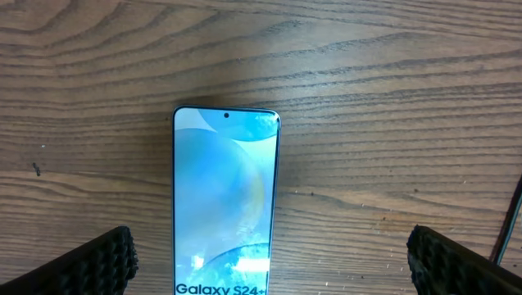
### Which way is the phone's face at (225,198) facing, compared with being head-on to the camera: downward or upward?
Down.

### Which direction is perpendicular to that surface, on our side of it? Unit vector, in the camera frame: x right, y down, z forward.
[0.01, 0.19, -0.98]

